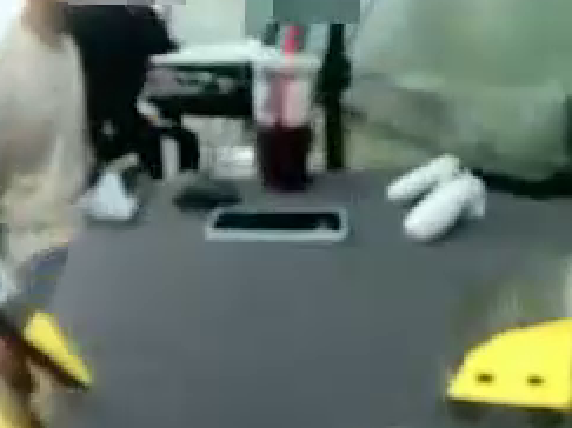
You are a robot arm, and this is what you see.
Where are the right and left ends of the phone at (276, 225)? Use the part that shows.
(347, 226) and (205, 221)
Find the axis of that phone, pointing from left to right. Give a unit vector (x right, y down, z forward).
(0.98, -0.01, -0.19)
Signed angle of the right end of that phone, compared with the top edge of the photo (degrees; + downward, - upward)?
2
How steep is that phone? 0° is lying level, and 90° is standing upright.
0 degrees.
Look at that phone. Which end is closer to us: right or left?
The right end.
